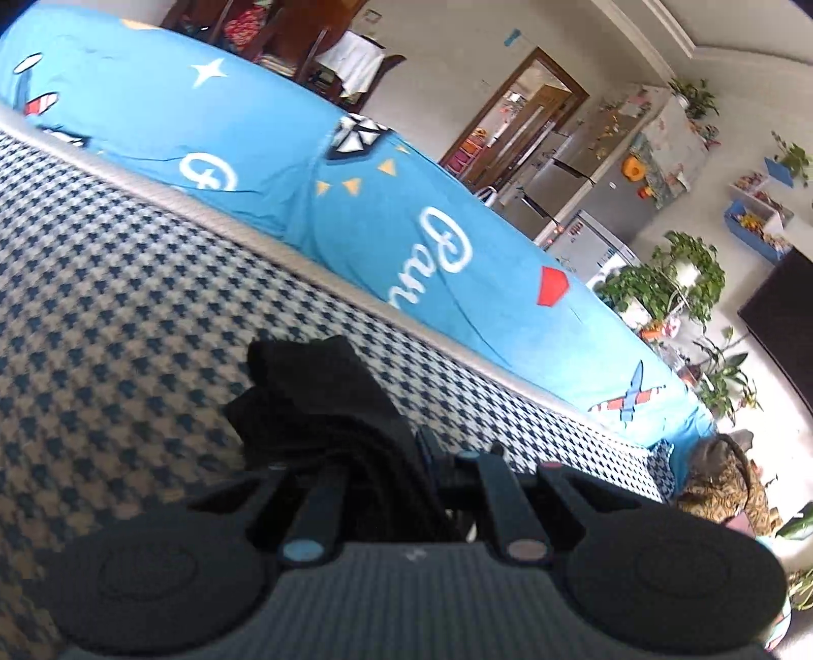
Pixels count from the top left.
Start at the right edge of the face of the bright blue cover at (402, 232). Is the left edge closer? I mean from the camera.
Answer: yes
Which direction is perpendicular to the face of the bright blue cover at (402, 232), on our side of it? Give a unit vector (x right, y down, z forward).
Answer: [0.21, 0.34, -0.92]
